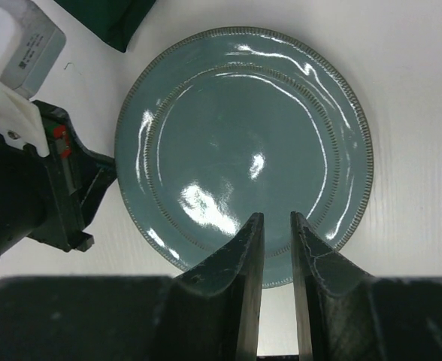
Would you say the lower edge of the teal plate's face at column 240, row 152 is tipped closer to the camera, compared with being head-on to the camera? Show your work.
Normal (right, down, forward): x=-0.30, y=0.22, z=-0.93
Result: no

